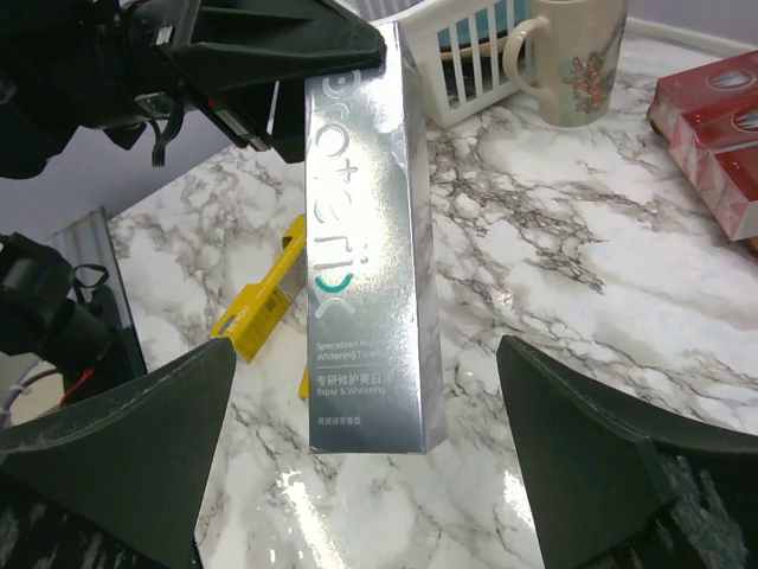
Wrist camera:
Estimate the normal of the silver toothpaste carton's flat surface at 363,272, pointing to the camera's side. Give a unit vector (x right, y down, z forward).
[-0.31, -0.19, -0.93]

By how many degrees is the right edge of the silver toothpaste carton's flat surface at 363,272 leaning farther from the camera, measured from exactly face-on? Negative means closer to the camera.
-21

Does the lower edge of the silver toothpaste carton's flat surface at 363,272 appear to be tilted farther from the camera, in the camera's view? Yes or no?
no

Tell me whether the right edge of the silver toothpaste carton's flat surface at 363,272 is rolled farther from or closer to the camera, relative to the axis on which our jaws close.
closer

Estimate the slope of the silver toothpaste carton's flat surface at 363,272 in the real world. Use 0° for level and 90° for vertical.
26°

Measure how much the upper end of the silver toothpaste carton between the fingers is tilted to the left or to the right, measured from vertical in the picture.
left by 2°

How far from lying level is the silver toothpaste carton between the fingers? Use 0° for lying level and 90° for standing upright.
26°

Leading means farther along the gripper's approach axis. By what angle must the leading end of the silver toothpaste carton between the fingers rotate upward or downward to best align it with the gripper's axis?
turn it down by 28°

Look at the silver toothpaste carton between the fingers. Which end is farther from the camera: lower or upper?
upper

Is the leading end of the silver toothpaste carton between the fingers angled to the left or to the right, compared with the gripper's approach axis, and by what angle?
left by 1°

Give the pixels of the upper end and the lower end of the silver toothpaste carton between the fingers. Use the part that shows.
361,24 and 373,454

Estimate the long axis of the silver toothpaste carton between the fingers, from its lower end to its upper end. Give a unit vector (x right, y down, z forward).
[-0.03, -0.98, 0.21]

